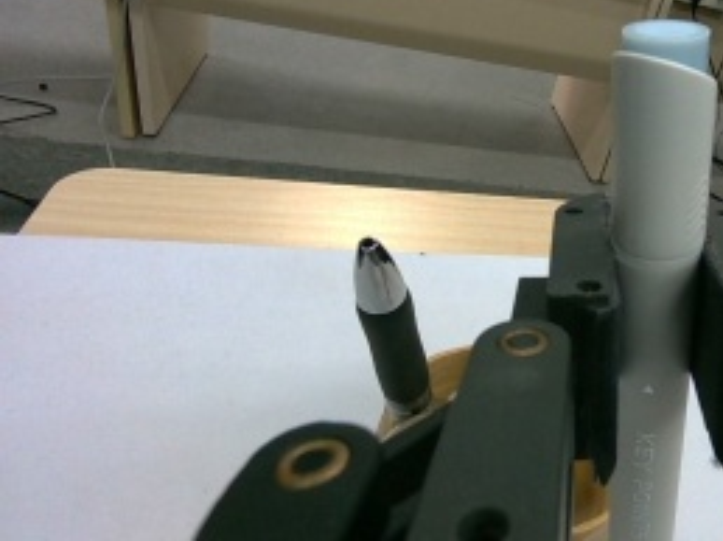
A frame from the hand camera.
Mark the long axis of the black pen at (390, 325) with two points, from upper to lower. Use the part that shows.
(366, 238) and (415, 415)
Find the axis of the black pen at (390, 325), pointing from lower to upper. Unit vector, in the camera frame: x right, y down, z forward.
x=-0.21, y=-0.70, z=-0.68
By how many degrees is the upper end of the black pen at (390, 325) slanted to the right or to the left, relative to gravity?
15° to the left
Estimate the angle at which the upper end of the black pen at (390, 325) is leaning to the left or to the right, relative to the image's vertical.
15° to the left
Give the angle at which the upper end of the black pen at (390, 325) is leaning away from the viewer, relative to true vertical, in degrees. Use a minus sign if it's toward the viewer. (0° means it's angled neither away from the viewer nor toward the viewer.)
-6
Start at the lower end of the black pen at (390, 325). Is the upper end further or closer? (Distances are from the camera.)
closer
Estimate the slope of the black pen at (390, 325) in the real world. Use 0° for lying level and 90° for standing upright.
74°
